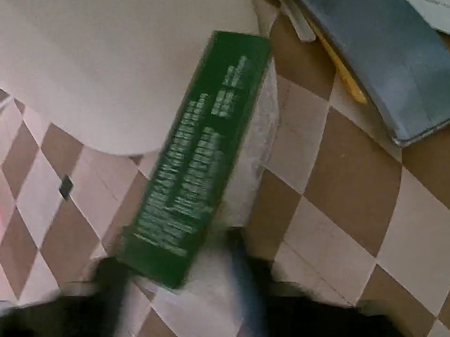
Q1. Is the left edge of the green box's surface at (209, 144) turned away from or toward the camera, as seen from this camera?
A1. away

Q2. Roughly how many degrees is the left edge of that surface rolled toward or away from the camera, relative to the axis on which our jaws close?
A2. away by 17 degrees

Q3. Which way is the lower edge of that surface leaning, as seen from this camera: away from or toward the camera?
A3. toward

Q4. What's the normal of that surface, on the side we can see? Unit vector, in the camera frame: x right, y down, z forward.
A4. [-0.15, -0.25, -0.96]

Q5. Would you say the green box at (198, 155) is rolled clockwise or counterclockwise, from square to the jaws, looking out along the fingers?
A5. clockwise

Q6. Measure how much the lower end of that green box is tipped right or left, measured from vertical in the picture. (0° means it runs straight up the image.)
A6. left by 22 degrees

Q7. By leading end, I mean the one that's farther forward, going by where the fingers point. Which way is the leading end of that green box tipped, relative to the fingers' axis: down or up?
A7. up

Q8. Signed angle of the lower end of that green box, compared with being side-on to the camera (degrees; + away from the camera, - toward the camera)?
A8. -15

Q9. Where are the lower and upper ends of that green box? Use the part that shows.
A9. (147, 279) and (247, 31)

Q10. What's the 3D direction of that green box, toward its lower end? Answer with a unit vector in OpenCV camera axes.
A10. [-0.35, 0.92, -0.20]

